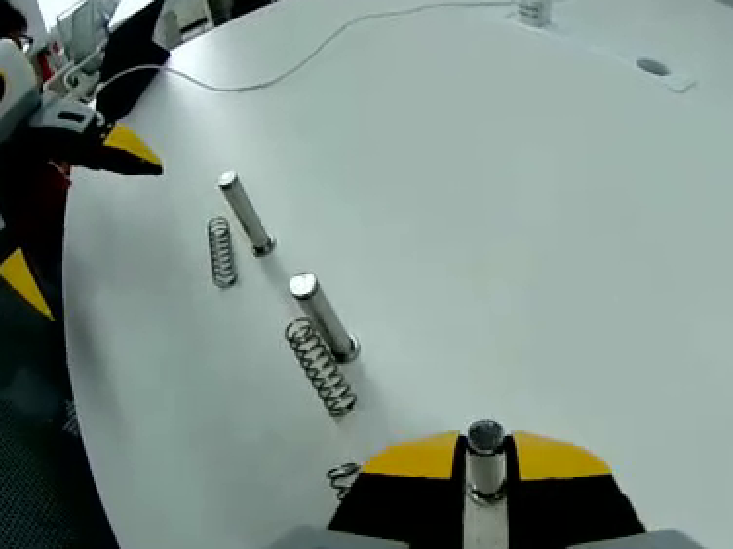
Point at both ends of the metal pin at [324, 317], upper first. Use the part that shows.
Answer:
[297, 274] and [352, 359]
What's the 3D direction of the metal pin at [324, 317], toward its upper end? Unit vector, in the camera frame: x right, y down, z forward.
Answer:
(-0.24, -0.58, -0.78)
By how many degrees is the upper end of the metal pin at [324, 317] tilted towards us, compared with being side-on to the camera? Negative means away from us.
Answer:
55
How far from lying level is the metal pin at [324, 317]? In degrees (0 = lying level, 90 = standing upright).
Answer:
89 deg
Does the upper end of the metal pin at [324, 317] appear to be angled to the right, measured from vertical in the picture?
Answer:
no
